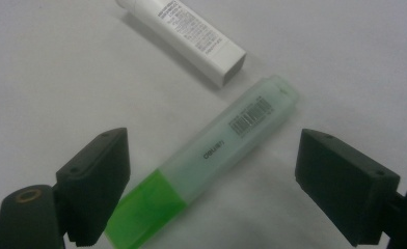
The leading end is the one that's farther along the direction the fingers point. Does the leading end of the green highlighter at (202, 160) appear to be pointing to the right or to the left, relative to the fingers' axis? right
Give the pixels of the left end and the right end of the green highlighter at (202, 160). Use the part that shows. (110, 242) and (289, 84)
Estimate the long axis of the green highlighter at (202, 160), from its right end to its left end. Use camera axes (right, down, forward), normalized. (-0.75, 0.65, -0.14)
